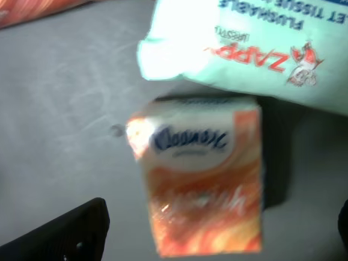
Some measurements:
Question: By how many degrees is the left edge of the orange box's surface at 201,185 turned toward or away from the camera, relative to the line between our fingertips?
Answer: 1° toward the camera.

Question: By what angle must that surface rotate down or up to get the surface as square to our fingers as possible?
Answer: Turn it 12° down.

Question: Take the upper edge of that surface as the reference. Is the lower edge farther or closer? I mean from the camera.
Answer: Farther.

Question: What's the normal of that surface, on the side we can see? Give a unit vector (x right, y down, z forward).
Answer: [-0.17, 0.26, -0.95]

